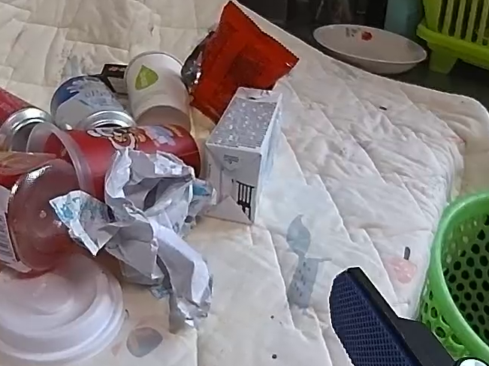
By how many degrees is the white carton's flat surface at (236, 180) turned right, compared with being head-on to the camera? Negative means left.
-18

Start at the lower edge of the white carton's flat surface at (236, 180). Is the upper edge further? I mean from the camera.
No

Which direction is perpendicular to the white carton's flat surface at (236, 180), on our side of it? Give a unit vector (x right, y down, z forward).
(-0.24, 0.55, -0.80)

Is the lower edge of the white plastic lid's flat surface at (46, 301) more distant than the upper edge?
No

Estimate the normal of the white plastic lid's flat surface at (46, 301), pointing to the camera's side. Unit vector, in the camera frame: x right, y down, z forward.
(0.12, -0.78, -0.61)

